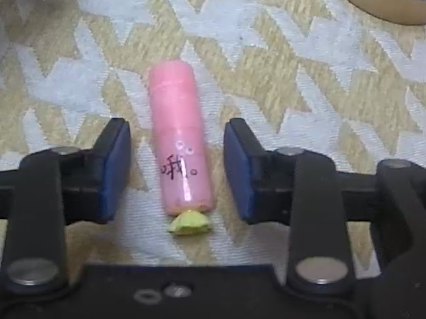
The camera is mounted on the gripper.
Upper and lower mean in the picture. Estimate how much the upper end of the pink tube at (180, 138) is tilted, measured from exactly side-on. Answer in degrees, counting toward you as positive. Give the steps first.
Ends: upper (169, 60); lower (191, 216)
Axis, lower to upper (right, down, forward): [-0.16, -0.94, 0.31]
Result: -22

